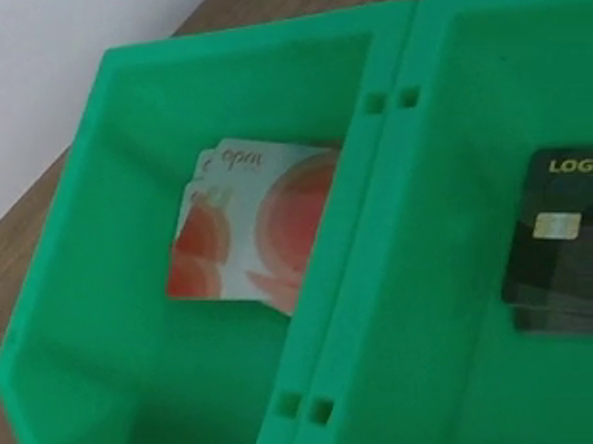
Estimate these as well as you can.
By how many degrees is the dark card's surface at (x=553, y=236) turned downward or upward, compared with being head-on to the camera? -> 22 degrees upward
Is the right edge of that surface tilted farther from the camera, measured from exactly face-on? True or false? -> false
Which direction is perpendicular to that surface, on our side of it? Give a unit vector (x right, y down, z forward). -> x=-0.42, y=-0.38, z=-0.82
